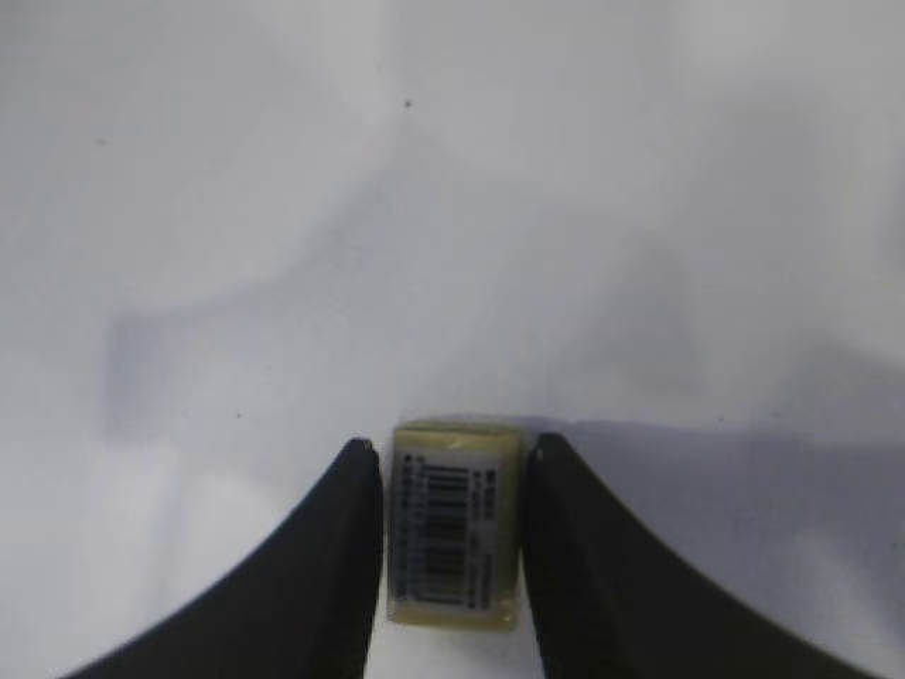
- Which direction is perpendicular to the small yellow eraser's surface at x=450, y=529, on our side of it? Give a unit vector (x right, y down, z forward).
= x=-0.13, y=-0.01, z=-0.99
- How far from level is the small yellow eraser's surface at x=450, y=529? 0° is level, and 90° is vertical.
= 3°
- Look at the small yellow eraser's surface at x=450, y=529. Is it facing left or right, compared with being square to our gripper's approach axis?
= left
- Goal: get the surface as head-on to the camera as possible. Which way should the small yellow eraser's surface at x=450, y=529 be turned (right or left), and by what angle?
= turn it right by 8°
